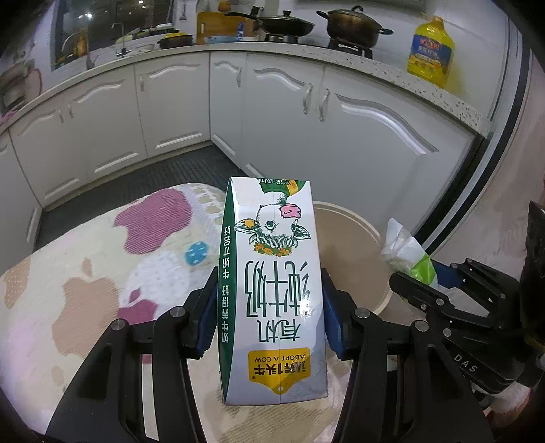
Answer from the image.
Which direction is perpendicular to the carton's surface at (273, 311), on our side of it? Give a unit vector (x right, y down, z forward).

[0.16, -0.41, -0.90]

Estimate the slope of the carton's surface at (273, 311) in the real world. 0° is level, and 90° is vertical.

20°

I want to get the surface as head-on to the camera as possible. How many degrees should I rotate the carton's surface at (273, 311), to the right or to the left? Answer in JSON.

{"turn": "left", "degrees": 9}

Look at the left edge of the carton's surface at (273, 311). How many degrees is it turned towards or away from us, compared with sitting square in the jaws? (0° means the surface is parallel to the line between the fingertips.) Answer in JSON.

{"direction": "towards", "degrees": 8}

